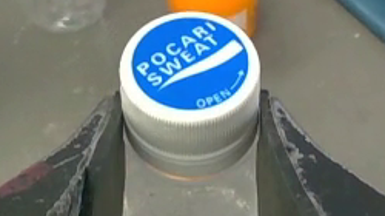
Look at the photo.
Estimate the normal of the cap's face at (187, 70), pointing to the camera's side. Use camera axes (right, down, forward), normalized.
(-0.04, -0.50, -0.87)
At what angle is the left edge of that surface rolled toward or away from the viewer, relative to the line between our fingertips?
away from the viewer by 2°
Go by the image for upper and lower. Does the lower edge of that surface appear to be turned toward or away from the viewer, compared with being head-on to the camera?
toward the viewer
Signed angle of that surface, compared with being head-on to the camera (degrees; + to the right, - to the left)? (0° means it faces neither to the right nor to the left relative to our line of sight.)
-3
